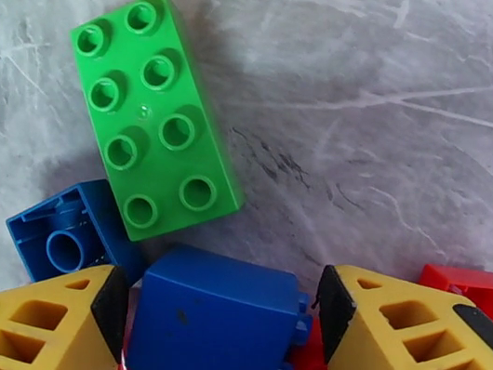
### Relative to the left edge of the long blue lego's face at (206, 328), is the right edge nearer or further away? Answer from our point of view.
nearer

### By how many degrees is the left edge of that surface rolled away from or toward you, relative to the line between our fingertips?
away from me by 10 degrees

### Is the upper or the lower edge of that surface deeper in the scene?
the lower edge

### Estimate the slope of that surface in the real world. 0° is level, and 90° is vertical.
2 degrees

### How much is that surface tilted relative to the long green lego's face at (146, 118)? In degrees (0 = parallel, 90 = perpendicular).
2 degrees

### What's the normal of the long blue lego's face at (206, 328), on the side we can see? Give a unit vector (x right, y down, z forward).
x=-0.11, y=0.08, z=-0.99

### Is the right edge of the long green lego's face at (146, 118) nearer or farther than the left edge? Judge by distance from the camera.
nearer

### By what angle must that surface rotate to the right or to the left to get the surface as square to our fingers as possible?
turn it to the right by 11 degrees

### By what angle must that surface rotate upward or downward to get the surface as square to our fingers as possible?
turn it downward by 36 degrees

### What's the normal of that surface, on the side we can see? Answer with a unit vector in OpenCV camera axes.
x=-0.09, y=0.10, z=-0.99

